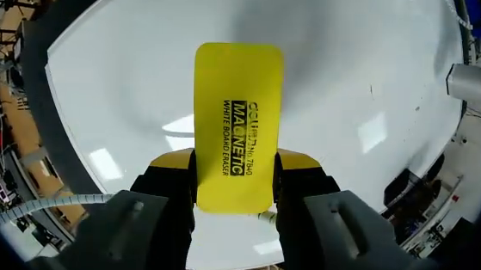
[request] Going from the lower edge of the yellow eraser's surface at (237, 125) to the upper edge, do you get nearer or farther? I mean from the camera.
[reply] nearer
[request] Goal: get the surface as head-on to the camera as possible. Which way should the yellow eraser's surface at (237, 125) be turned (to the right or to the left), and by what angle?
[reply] turn it 3 deg left
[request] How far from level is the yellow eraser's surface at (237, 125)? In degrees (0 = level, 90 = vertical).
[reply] 9 deg
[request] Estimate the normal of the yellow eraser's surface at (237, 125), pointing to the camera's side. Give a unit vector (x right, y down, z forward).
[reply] (0.06, 0.29, -0.96)
